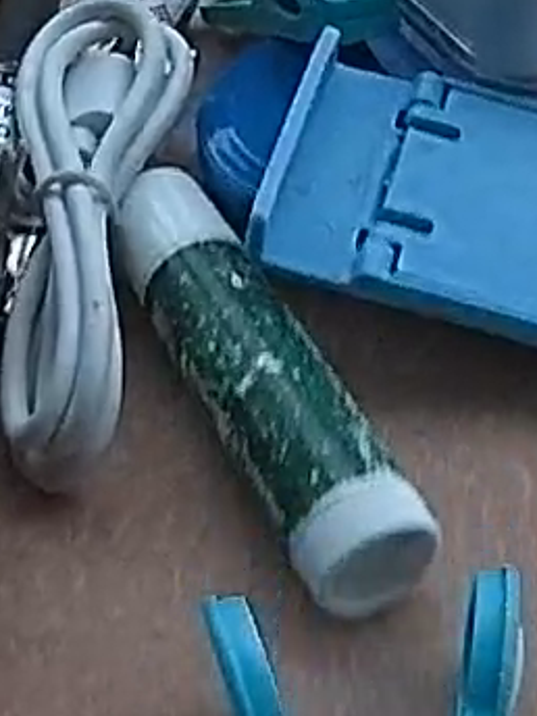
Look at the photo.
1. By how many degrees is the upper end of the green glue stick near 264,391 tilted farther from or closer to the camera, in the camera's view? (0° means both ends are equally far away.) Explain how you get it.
Ends: upper 131,179; lower 399,604
Axis, lower to upper (right, down, forward): [-0.42, -0.64, 0.64]
Result: farther from the camera by 41 degrees
